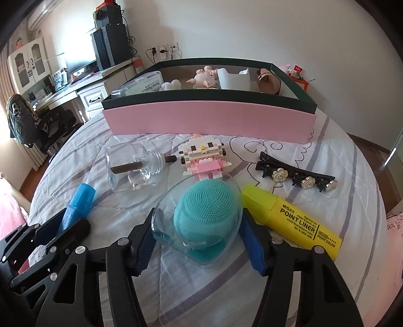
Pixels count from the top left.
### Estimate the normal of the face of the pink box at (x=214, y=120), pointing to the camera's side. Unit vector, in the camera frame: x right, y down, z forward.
(-0.15, 0.73, -0.67)

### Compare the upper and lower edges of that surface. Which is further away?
Lower.

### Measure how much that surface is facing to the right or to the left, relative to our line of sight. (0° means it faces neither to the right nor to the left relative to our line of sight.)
Left by 6°.

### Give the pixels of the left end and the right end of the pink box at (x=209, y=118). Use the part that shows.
(x=103, y=122) and (x=314, y=132)

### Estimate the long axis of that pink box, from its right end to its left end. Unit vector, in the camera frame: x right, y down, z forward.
(-0.99, -0.08, 0.13)

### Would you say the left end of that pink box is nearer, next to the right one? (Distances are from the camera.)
No.

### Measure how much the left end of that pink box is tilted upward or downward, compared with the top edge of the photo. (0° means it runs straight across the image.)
Up by 3°.

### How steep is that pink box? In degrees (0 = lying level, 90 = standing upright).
1°.

